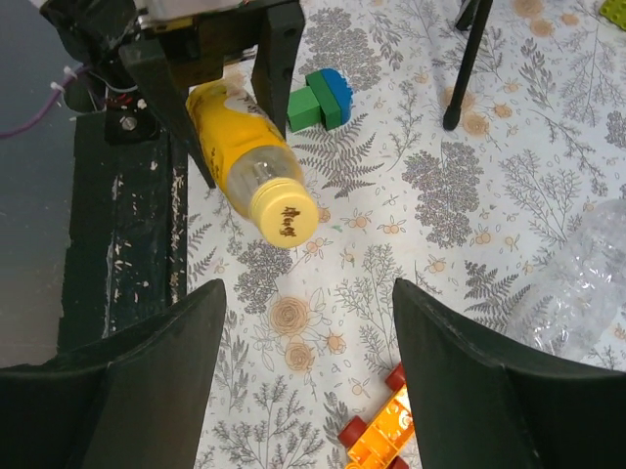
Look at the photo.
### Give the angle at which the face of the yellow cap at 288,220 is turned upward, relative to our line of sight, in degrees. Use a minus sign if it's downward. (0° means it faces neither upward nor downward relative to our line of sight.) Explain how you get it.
Normal (right, down, forward): [0.31, 0.43, -0.85]
Result: -25

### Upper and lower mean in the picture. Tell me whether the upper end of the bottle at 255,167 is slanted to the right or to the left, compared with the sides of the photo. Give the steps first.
Ends: upper 205,82; lower 300,244
Result: Left.

